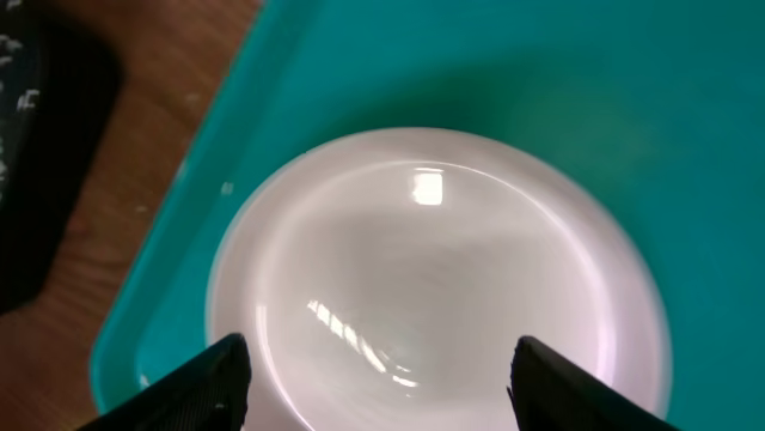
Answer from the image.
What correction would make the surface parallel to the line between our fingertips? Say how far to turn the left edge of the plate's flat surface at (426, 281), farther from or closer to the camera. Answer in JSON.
{"turn": "closer", "degrees": 10}
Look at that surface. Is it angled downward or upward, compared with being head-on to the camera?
Down.
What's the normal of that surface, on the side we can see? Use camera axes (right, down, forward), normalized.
(-0.18, 0.18, -0.97)
